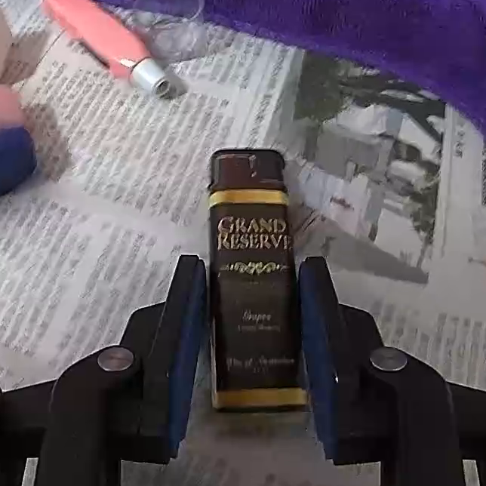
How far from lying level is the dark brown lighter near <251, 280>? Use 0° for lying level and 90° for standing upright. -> 2 degrees
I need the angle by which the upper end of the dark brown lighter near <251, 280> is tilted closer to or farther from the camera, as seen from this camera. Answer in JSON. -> {"direction": "farther", "degrees": 23}
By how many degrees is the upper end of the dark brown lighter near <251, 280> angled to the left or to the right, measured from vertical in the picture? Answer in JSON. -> {"direction": "left", "degrees": 1}
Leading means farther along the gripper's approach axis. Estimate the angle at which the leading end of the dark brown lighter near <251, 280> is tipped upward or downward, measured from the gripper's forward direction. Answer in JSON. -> {"direction": "up", "degrees": 38}
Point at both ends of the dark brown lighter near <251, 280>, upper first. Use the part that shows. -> <250, 149> and <253, 409>
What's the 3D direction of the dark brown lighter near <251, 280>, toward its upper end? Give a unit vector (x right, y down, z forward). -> (0.00, -0.90, 0.44)
